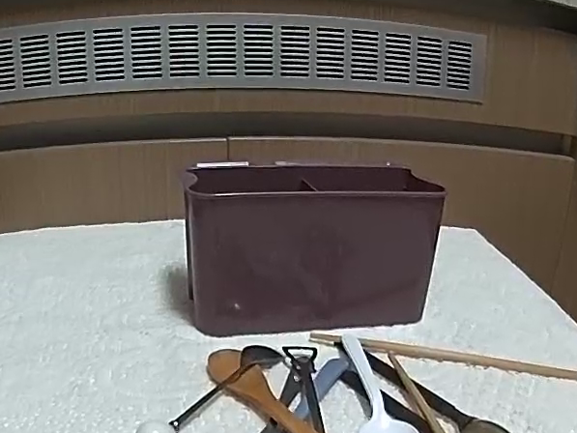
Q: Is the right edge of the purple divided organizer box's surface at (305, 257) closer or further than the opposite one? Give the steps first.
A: Normal (right, down, forward): [0.24, 0.33, -0.91]
Result: further
